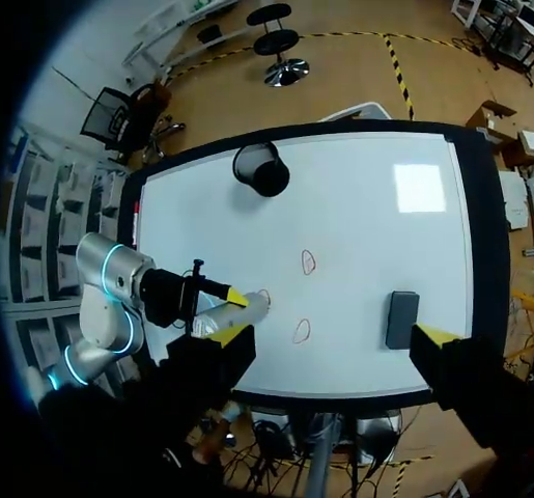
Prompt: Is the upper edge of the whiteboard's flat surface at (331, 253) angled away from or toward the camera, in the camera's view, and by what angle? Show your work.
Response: Normal (right, down, forward): [-0.36, -0.06, -0.93]
Result: Away from the camera by 2 degrees.

